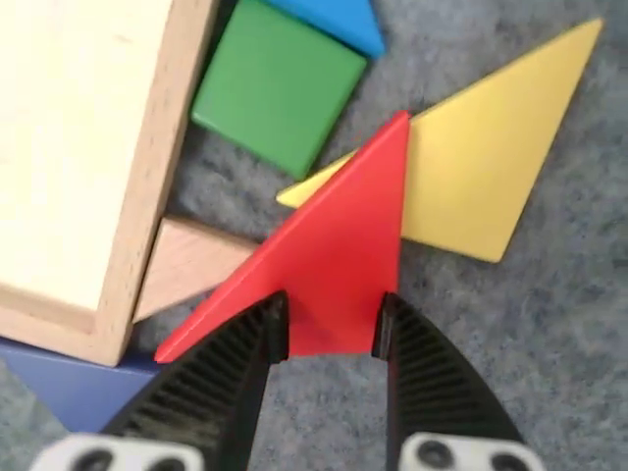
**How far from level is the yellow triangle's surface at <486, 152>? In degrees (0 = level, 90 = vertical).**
3°

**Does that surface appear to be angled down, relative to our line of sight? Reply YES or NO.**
YES

